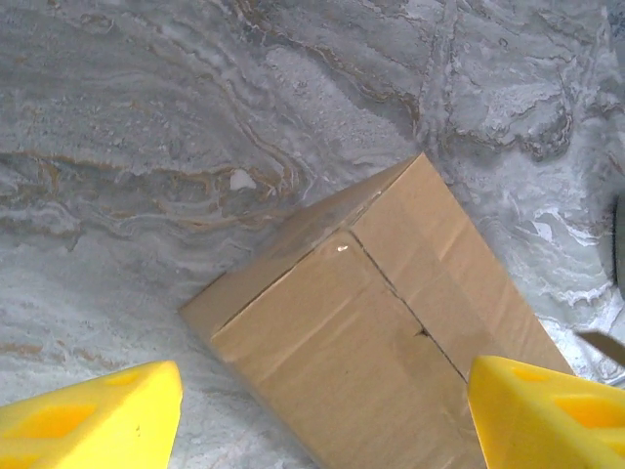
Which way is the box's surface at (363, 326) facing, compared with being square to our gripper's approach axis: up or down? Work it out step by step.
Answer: Normal (right, down, forward): (0.38, -0.11, -0.92)
Fingers: (0.02, -0.43, 0.90)
Result: Up
